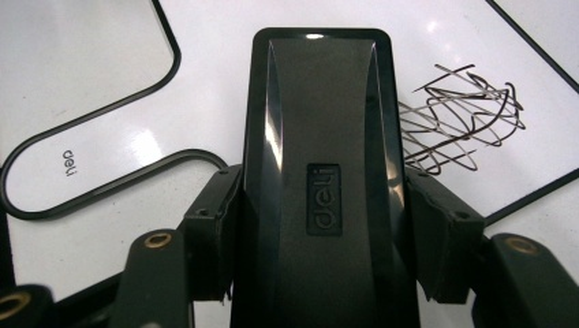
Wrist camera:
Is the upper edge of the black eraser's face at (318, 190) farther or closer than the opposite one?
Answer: farther
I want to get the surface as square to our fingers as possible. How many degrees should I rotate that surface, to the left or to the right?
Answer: turn it 3° to the right
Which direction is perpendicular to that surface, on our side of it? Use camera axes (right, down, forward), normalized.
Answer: (-0.04, -0.34, -0.94)
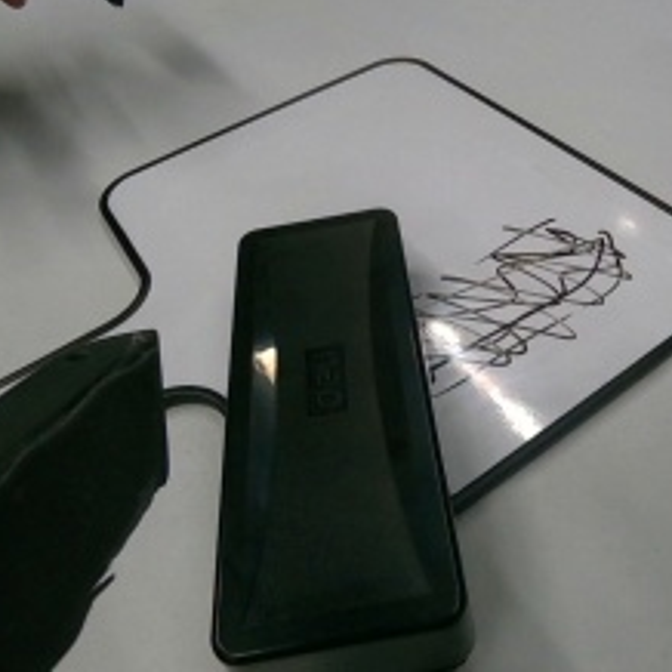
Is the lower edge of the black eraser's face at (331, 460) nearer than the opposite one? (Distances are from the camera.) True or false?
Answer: true
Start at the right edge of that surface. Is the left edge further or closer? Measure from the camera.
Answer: further
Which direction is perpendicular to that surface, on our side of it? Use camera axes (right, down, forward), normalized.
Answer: (-0.20, -0.64, -0.74)
